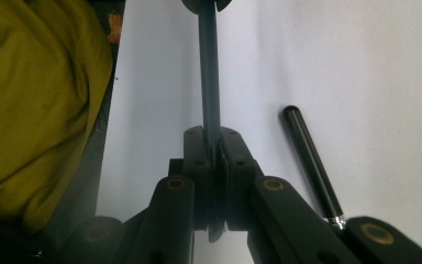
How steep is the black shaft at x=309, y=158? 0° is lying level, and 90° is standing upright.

1°.

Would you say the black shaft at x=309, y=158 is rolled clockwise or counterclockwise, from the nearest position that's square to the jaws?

CCW.

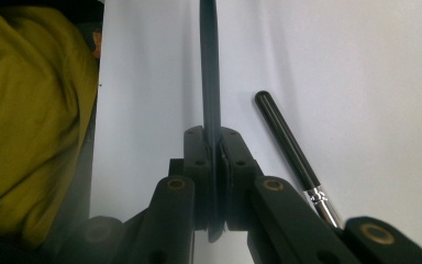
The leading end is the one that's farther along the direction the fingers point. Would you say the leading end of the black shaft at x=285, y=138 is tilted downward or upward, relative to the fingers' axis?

Up.

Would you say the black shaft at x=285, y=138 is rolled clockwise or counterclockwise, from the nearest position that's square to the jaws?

CCW.

